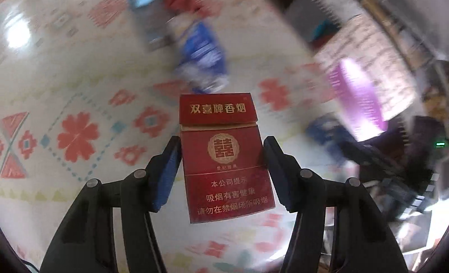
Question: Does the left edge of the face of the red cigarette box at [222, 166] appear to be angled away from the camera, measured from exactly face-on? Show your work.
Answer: Normal (right, down, forward): (0.19, -0.32, -0.93)
Result: No

